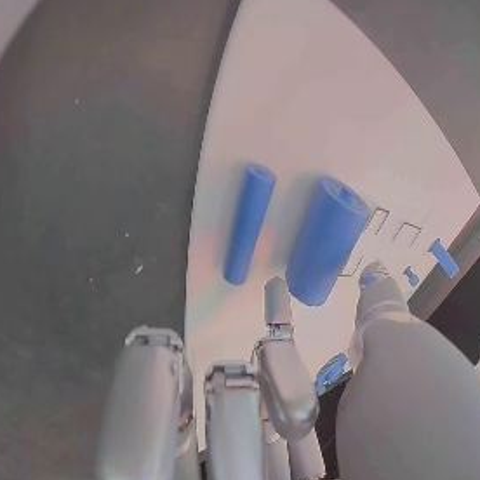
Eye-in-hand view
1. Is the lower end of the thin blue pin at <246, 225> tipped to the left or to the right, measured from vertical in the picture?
Left.
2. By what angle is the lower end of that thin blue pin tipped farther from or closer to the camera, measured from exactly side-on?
29° farther.
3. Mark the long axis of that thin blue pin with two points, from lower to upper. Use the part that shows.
<231, 284> and <264, 167>
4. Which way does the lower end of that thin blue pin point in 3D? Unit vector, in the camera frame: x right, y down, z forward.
(-0.26, 0.82, 0.50)
